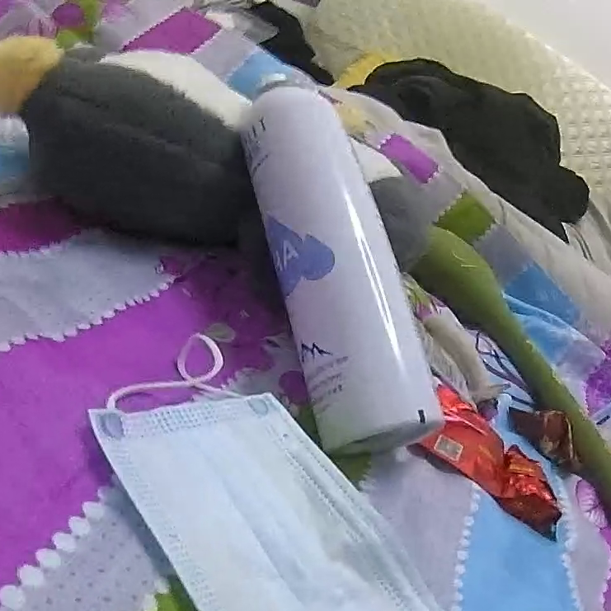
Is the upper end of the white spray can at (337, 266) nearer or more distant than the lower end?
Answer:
more distant
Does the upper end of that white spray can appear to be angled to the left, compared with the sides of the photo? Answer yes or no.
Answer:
yes
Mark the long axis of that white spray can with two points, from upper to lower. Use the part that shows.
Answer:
(283, 85) and (383, 453)
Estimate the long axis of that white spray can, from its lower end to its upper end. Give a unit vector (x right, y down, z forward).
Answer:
[-0.20, -0.89, 0.42]
